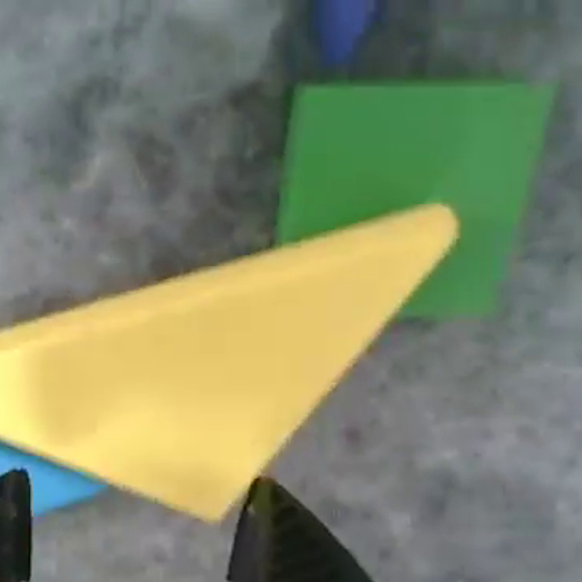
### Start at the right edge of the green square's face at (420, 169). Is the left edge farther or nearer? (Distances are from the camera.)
nearer

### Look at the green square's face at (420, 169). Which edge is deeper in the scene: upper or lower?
the lower edge

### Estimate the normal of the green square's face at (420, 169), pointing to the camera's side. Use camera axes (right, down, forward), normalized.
(0.19, 0.38, -0.91)

